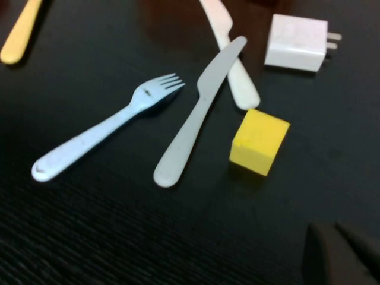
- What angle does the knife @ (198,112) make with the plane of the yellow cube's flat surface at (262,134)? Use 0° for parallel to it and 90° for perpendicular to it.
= 3 deg
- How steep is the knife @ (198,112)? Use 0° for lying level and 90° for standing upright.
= 1 deg
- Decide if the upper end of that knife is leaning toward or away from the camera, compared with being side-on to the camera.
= Away from the camera
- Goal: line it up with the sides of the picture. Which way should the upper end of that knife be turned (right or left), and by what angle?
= Turn it 25 deg left
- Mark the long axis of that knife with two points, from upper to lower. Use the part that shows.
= (235,33) and (162,187)
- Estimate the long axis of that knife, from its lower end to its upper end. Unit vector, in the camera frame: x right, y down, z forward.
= (0.38, -0.82, 0.42)
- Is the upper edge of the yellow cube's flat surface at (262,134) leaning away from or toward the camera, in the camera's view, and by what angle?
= 26 deg away from the camera
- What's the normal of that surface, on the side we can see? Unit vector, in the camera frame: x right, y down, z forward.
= (-0.04, -0.41, -0.91)
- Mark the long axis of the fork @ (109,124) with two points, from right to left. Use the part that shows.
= (178,74) and (34,178)
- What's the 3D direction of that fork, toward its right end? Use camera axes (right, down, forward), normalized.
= (0.76, -0.60, 0.25)
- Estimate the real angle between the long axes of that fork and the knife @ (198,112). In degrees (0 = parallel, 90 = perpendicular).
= 27 deg
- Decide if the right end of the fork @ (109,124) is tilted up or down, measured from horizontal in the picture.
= Up
